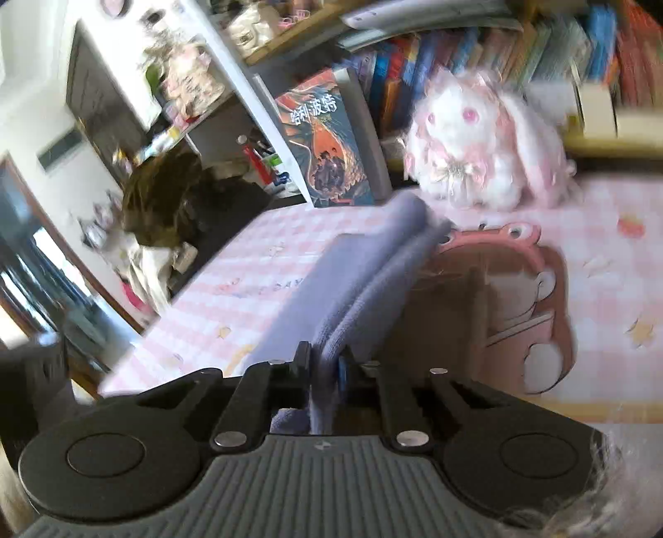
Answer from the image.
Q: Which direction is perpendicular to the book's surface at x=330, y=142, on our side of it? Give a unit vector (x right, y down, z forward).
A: [-0.71, 0.49, -0.51]
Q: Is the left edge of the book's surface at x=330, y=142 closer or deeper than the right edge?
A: Deeper
